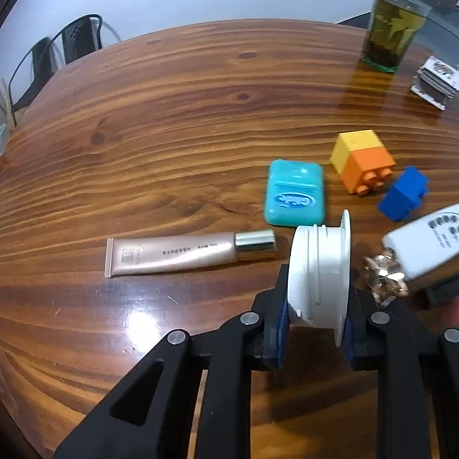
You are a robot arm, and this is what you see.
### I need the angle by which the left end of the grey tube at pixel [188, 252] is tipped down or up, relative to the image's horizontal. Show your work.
Ends: left [102, 260]; right [275, 242]
Result: 6 degrees down

